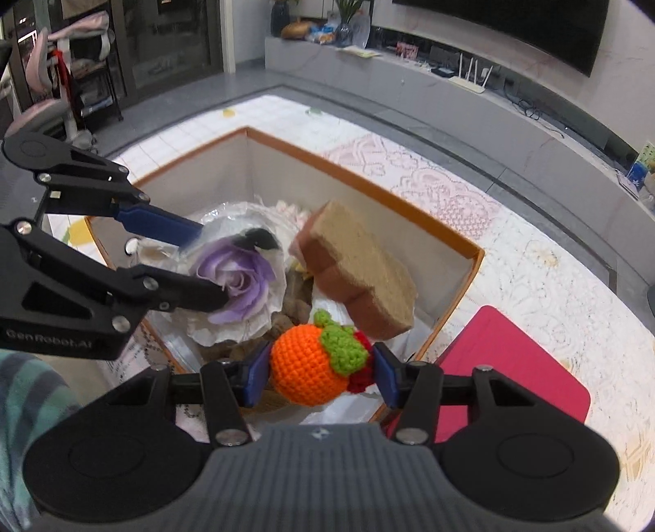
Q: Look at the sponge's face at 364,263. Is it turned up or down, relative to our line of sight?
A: Up.
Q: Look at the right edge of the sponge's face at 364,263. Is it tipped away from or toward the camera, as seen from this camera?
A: Away from the camera.
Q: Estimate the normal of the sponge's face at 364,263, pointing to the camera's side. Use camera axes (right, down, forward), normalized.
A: [0.69, -0.47, -0.55]
